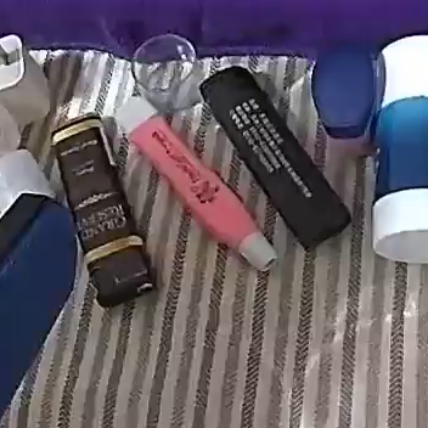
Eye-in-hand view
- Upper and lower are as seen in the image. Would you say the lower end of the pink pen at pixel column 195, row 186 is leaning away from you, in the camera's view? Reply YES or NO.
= NO
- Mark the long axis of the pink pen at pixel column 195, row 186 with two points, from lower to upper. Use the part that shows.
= column 270, row 266 and column 122, row 103
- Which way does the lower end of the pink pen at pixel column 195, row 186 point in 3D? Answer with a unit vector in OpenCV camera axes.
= [0.61, 0.67, -0.43]
